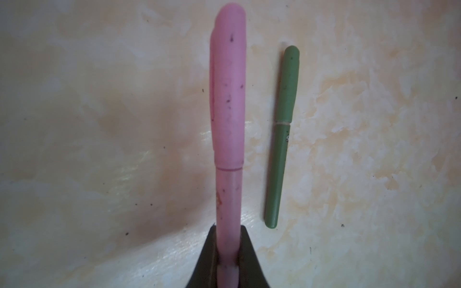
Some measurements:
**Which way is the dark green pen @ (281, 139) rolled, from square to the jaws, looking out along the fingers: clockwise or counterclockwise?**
clockwise

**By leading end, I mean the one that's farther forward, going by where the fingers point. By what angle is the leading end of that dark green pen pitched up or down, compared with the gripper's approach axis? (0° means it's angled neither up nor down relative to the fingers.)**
64 degrees up

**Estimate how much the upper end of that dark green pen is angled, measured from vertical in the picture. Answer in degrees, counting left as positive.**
-7

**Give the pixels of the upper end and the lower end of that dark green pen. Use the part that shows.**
(293, 45) and (269, 227)

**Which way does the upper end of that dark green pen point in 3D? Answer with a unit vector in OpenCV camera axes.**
x=0.14, y=-0.99, z=-0.02

